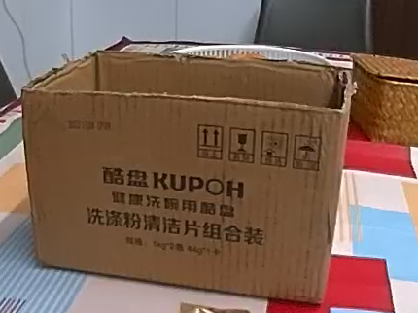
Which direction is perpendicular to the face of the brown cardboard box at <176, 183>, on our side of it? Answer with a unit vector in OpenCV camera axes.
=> (-0.24, 0.35, -0.90)
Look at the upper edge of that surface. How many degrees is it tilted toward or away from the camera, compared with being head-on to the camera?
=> 24° toward
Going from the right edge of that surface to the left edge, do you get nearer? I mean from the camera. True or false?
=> false
